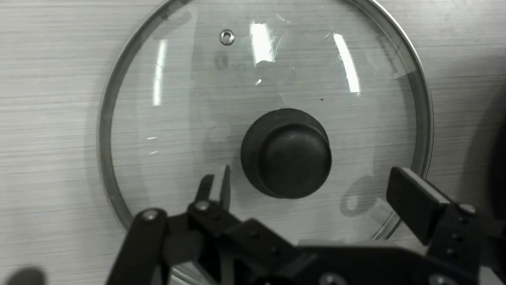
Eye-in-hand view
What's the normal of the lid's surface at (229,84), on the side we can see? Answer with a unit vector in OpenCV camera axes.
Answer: x=0.12, y=0.18, z=-0.98
